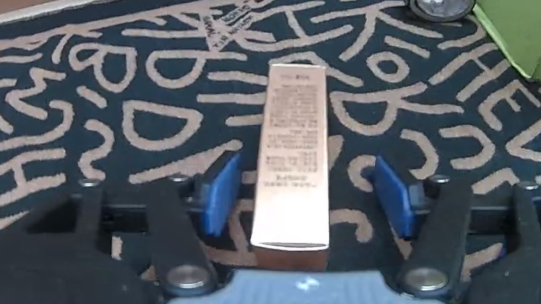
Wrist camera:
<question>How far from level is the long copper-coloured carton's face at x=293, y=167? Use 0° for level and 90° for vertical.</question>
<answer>3°</answer>
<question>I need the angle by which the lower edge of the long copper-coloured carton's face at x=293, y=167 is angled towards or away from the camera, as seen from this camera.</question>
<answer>30° towards</answer>
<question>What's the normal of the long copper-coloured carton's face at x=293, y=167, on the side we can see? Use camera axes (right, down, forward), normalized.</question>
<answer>(-0.02, -0.53, -0.85)</answer>
